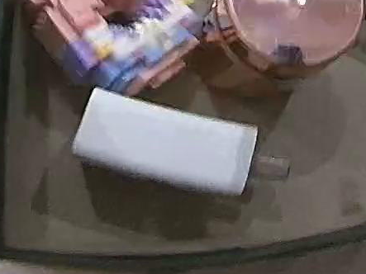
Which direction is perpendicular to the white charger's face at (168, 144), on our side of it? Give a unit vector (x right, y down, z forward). x=0.11, y=-0.07, z=-0.99
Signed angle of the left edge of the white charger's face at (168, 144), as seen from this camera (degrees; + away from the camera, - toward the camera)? -5
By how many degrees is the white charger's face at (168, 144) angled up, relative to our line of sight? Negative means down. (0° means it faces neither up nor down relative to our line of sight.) 3
